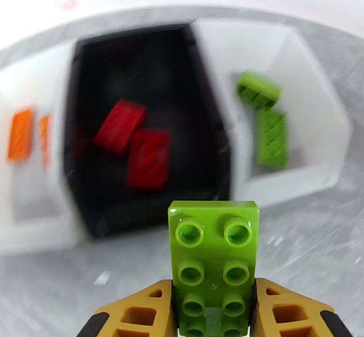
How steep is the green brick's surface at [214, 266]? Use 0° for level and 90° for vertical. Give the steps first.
Normal (right, down, forward): x=-0.11, y=0.04, z=-0.99
Up: x=0.04, y=-0.32, z=-0.95
Result: 23°.
